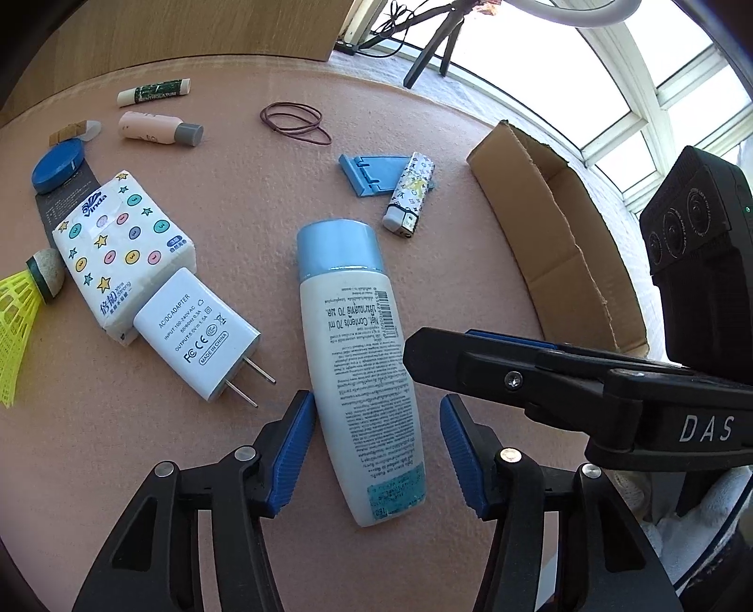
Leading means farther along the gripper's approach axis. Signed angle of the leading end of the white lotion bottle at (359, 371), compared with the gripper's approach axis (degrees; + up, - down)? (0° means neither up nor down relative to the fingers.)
64

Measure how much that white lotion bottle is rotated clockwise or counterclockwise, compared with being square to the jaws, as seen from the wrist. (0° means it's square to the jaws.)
Counterclockwise by 15 deg

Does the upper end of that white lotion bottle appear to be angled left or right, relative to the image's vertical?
Left

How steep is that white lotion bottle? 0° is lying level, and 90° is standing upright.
4 deg

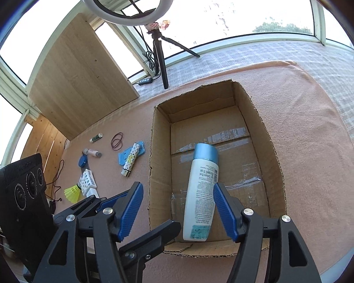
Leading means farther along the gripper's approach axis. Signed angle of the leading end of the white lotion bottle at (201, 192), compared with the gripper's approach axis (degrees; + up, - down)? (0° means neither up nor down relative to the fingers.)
52

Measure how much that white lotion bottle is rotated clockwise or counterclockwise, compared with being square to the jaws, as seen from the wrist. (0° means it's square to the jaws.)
Clockwise by 10 deg

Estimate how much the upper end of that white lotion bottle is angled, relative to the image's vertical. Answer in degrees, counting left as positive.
-6

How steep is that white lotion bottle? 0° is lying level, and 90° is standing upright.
2 deg

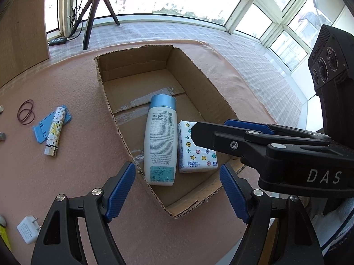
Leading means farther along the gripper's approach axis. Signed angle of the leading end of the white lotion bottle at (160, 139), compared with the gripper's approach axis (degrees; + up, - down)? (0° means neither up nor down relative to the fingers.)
46

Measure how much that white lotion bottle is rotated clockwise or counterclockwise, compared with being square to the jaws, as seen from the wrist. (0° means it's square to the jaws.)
0 deg

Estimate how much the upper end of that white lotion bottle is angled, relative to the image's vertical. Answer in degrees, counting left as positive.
-3

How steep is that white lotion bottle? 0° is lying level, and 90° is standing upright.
0 deg

